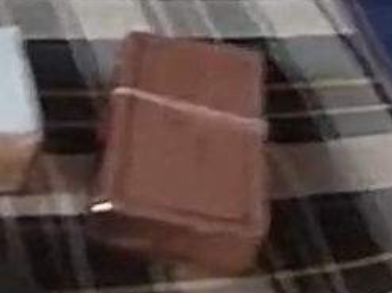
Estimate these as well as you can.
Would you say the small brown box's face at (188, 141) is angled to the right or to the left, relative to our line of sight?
to the right
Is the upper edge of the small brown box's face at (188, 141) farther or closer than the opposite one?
farther
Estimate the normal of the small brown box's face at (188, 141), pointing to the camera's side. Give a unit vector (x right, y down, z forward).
x=0.28, y=-0.70, z=-0.65
